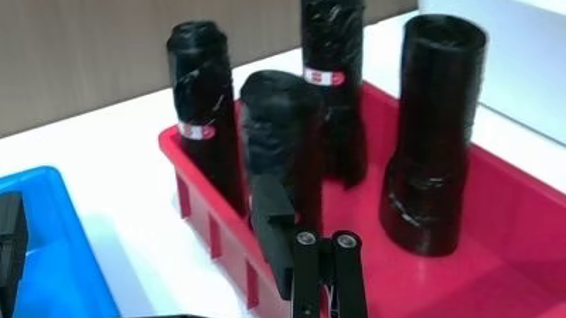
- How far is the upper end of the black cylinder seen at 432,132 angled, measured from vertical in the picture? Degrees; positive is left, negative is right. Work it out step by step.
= Ends: upper 448,16; lower 415,252
Result: -8
